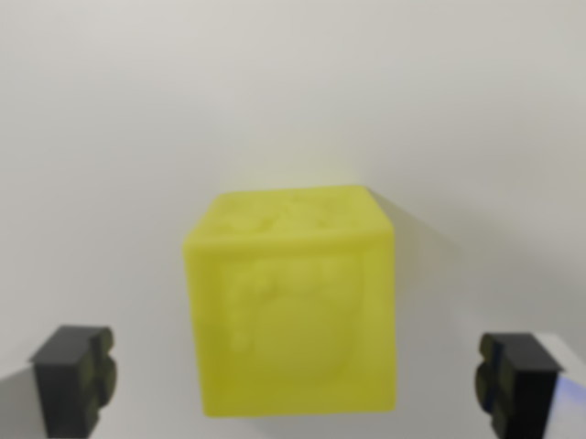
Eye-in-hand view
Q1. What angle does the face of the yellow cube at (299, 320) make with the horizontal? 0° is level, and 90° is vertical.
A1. 2°

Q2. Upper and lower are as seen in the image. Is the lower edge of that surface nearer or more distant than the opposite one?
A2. more distant

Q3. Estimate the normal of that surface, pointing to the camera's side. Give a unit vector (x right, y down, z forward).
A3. (0.01, 0.26, -0.96)

